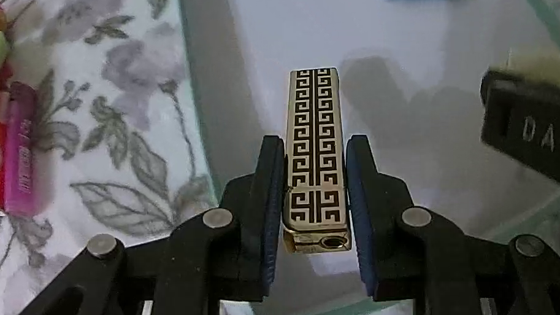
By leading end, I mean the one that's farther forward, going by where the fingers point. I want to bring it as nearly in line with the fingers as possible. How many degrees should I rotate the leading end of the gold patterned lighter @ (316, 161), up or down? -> turn it 22 degrees down
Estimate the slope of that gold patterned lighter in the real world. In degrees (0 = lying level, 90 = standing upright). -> 18 degrees
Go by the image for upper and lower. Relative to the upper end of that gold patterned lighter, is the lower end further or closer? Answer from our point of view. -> closer
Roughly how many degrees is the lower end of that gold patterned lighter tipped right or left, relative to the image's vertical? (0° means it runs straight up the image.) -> 0 degrees
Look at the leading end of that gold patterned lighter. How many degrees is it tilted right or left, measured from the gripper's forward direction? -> 1 degree right
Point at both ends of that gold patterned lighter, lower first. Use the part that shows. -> (317, 253) and (315, 67)
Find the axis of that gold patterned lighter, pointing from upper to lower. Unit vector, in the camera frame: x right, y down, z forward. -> x=-0.06, y=0.81, z=-0.58
